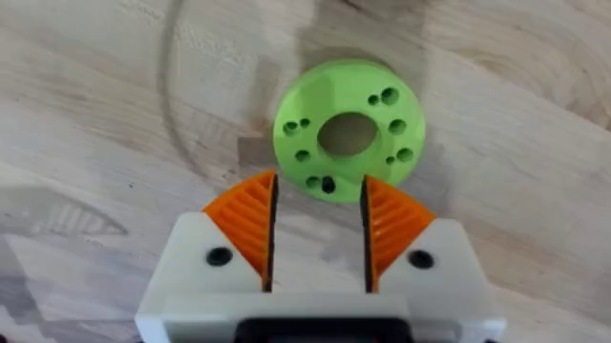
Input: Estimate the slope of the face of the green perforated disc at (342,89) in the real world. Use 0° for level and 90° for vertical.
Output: 0°
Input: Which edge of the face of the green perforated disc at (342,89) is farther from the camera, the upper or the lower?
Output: Lower
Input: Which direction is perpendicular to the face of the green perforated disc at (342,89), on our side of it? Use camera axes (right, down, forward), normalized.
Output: x=-0.03, y=0.48, z=-0.87
